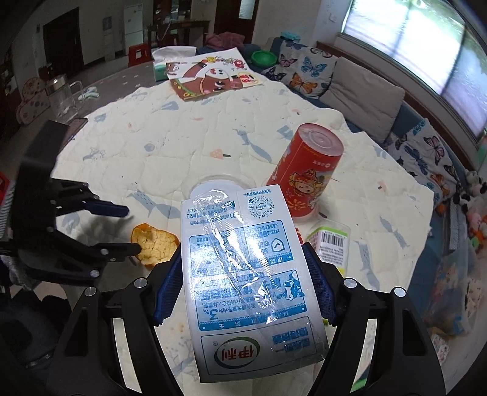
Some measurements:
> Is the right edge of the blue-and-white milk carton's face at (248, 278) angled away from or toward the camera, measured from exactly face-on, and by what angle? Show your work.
Normal (right, down, forward): x=-0.03, y=-0.55, z=-0.83
Result: 0 deg
